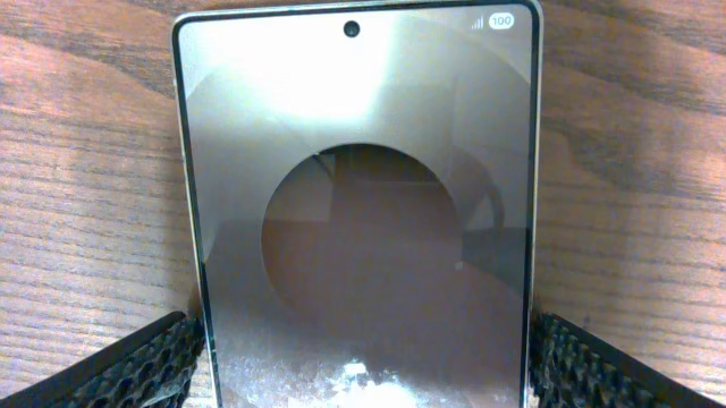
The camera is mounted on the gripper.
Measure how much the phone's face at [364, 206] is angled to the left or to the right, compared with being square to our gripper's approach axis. 1 degree to the left.
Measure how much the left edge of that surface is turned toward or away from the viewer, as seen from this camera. 1 degree away from the viewer.
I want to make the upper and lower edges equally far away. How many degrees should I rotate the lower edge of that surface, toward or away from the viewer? Turn it 12 degrees toward the viewer.
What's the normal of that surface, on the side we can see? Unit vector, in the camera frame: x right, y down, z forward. [-0.02, 0.20, -0.98]
